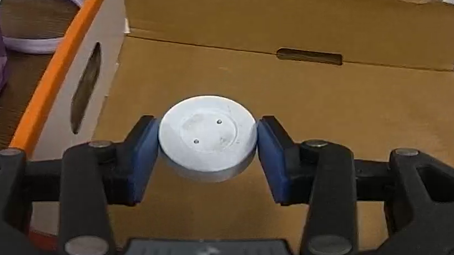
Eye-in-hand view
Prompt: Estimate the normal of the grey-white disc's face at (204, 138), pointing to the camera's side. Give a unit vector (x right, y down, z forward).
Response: (-0.03, -0.57, -0.82)

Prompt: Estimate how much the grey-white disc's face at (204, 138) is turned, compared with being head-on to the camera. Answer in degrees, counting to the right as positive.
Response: -5

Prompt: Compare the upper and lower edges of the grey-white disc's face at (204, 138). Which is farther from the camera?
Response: The upper edge

